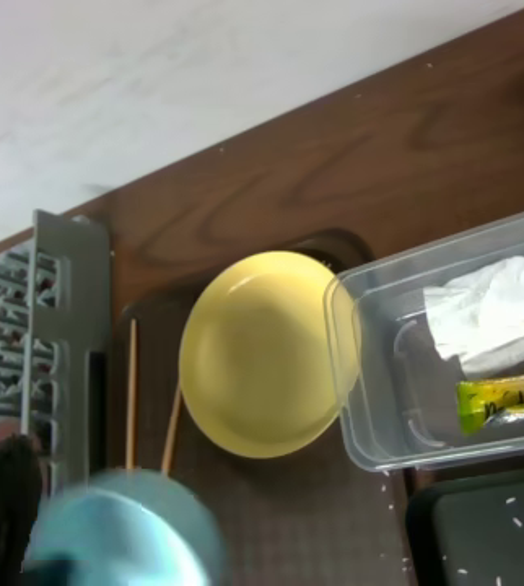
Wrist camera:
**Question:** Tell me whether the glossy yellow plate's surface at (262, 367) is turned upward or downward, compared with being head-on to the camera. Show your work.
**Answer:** Normal (right, down, forward): [-0.50, -0.27, -0.82]
Result: Upward

